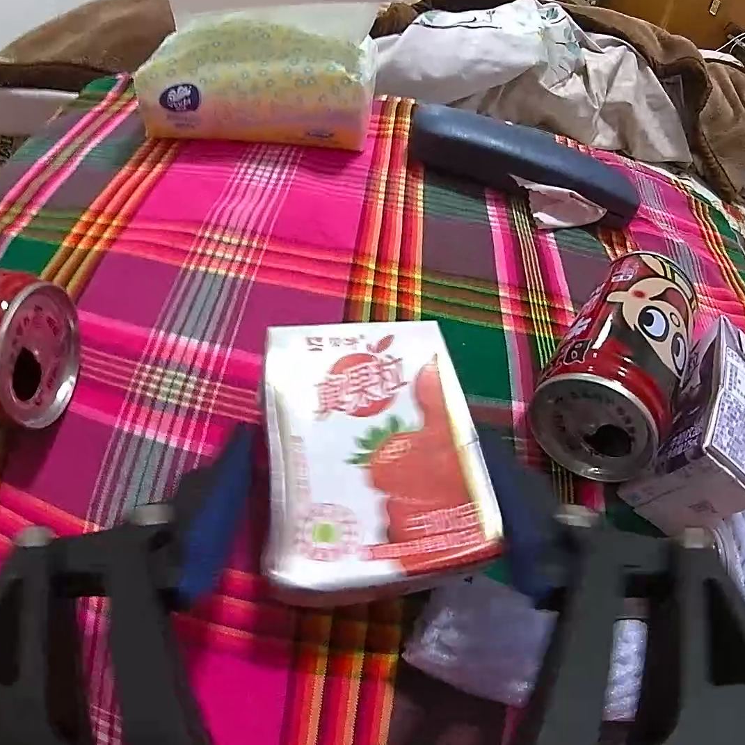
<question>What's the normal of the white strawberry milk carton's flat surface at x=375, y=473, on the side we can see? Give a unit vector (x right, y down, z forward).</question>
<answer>(0.06, -0.57, -0.82)</answer>
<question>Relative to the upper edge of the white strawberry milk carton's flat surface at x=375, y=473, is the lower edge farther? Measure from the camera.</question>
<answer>no</answer>
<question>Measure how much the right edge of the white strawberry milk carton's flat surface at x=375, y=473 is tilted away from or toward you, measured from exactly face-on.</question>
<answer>away by 4°</answer>
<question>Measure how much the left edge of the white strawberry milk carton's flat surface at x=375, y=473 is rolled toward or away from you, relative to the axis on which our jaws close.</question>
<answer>toward by 1°</answer>
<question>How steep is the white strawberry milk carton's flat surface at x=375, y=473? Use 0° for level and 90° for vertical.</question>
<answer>8°</answer>
